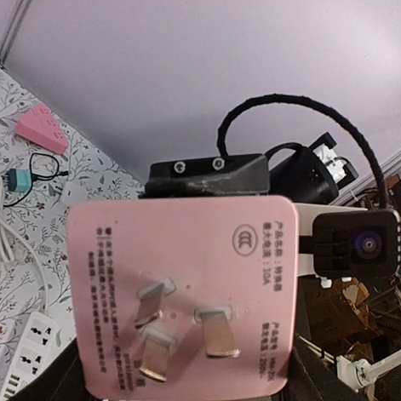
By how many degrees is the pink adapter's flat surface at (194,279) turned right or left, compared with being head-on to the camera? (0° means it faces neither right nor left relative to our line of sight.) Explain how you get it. Normal (right, down, forward): [0.07, 0.04, -1.00]
Result: right by 3 deg
